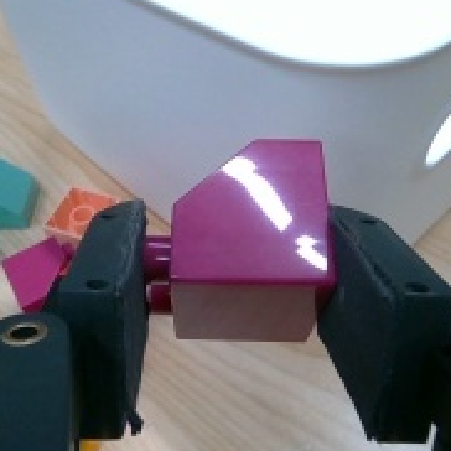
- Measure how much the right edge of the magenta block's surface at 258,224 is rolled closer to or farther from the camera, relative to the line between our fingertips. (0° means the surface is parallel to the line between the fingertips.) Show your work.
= Normal (right, down, forward): (0.00, -0.54, -0.84)
Line between the fingertips: (1.00, 0.01, 0.07)
Result: 4° closer to the camera
